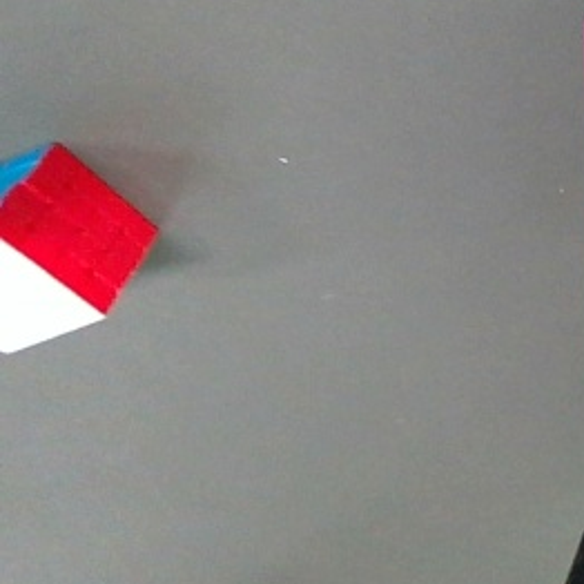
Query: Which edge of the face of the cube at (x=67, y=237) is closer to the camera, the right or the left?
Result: left
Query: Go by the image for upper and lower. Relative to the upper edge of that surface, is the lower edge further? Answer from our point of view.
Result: no
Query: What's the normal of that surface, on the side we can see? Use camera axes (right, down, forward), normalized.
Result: (0.71, -0.29, -0.65)
